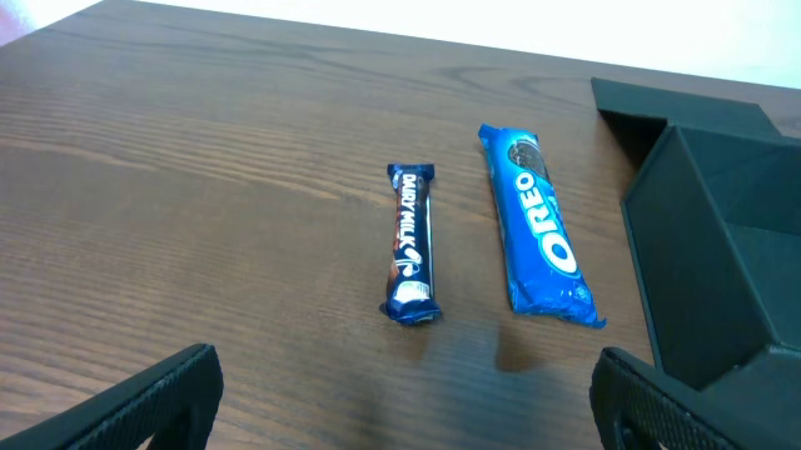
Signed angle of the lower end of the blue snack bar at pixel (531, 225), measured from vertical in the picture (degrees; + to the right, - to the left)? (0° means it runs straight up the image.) 15
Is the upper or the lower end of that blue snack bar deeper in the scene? the upper end
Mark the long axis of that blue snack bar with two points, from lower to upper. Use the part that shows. (560, 336) and (502, 118)
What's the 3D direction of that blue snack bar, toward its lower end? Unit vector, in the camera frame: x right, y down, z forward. x=0.00, y=0.78, z=-0.63
